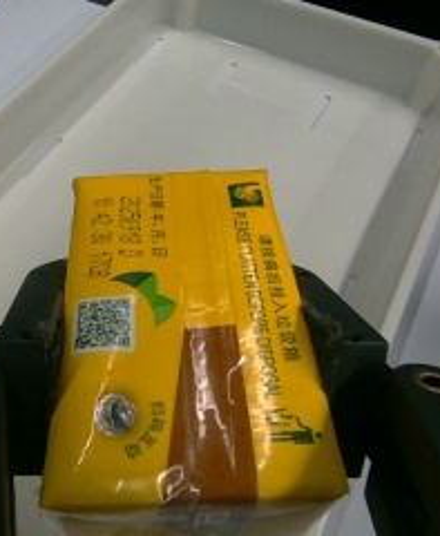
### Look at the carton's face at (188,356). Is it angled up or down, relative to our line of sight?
up

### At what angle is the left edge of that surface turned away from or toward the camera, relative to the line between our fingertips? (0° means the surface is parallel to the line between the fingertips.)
toward the camera by 1 degree

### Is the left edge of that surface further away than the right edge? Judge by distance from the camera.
no

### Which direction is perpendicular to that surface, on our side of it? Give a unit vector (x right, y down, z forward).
(0.18, -0.57, -0.80)

